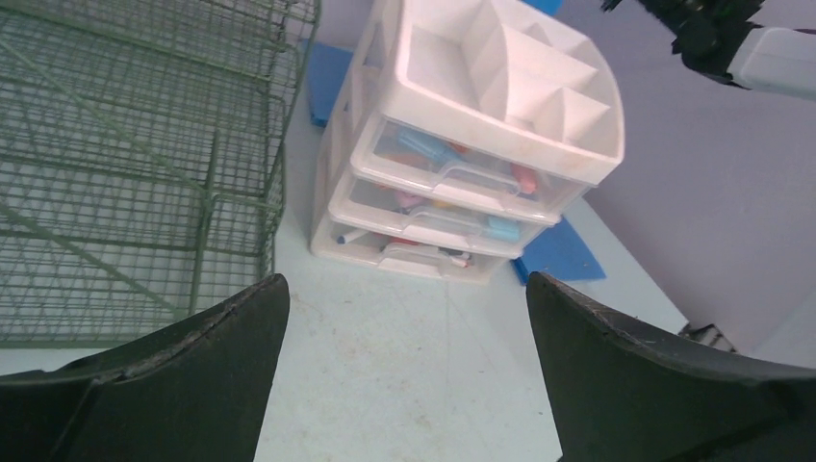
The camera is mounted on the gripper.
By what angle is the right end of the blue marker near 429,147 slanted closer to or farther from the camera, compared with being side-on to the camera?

18 deg farther from the camera

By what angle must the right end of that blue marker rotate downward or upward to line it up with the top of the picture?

turn it 25 deg upward

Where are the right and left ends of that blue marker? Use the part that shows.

460,161 and 398,133

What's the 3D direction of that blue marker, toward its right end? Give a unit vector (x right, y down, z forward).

x=0.88, y=0.33, z=0.34

